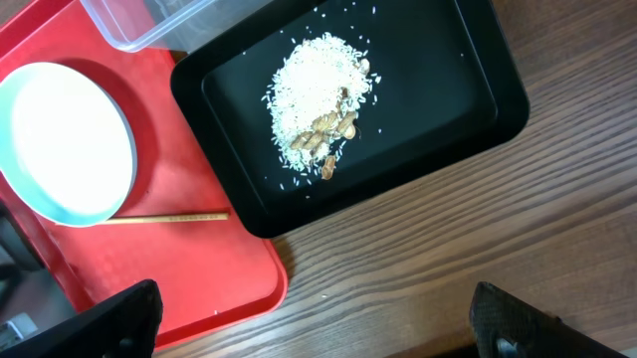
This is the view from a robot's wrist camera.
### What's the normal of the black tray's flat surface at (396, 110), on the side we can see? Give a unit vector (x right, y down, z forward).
x=-0.17, y=0.24, z=-0.96

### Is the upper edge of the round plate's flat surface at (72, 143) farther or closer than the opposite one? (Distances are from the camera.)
closer

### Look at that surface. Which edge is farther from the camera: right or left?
the left edge

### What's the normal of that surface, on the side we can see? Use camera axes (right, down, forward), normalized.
x=-0.17, y=0.25, z=-0.95

